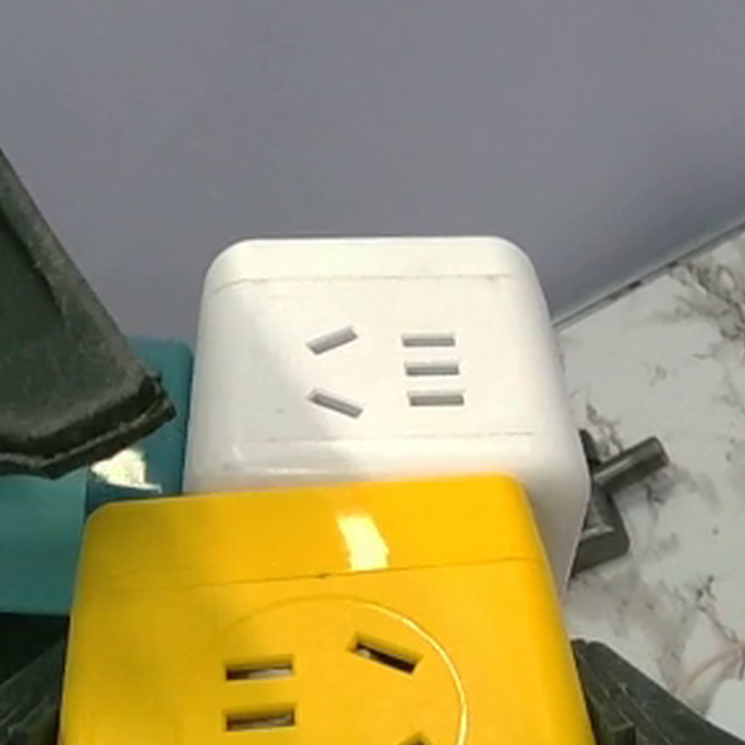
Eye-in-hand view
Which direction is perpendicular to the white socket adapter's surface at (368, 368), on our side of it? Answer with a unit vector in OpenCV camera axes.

x=0.02, y=-0.74, z=-0.67

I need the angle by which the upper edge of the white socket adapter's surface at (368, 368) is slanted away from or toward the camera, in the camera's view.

48 degrees away from the camera

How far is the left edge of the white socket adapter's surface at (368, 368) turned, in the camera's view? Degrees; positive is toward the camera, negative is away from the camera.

2

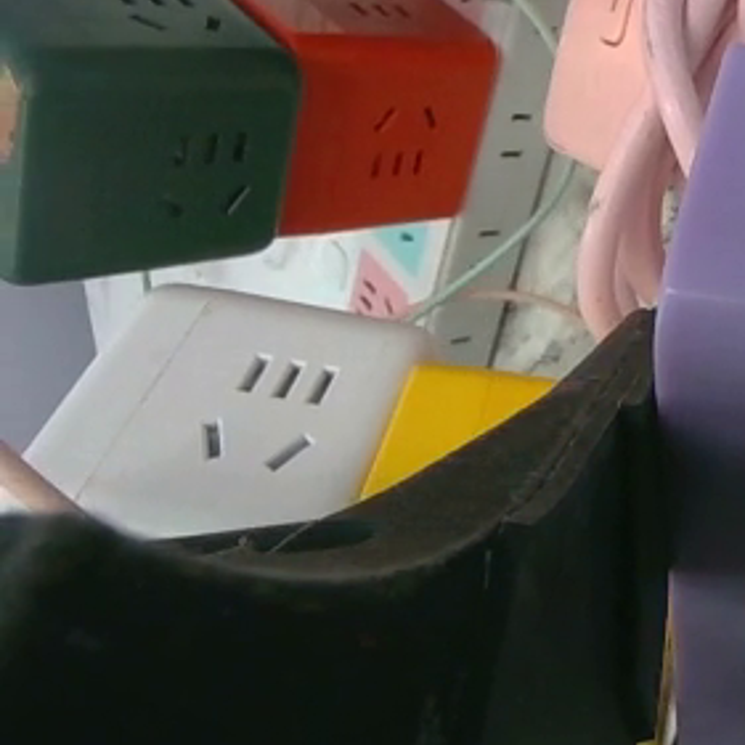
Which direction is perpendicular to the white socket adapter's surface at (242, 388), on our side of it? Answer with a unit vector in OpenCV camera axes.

x=-0.17, y=-0.52, z=-0.84

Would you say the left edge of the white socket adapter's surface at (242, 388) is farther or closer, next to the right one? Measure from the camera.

farther

